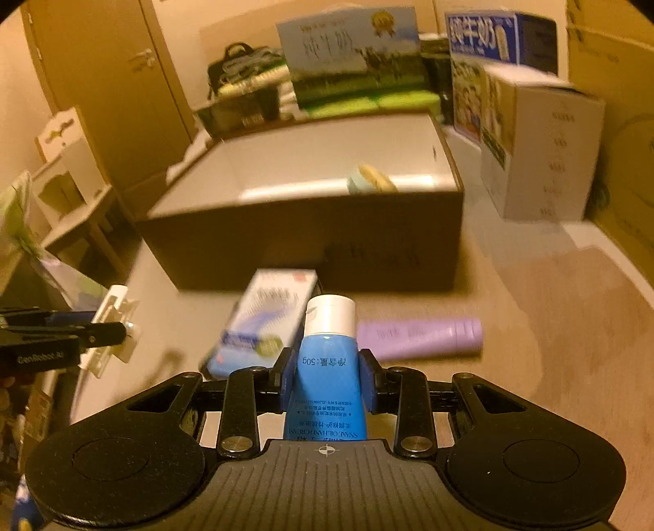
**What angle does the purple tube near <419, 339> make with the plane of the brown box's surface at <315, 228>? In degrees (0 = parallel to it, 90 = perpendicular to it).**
2 degrees

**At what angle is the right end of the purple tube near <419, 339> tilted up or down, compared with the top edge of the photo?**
3 degrees up

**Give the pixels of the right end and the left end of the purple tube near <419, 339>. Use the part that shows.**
<482, 334> and <356, 341>

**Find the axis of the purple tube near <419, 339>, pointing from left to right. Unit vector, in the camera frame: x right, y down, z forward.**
(0.91, -0.12, -0.40)

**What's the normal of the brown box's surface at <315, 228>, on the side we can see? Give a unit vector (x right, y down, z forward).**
(-0.17, 0.70, -0.70)

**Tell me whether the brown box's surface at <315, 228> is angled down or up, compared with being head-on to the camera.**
down

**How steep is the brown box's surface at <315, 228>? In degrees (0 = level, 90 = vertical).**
90 degrees

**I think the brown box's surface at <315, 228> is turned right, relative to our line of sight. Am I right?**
nope

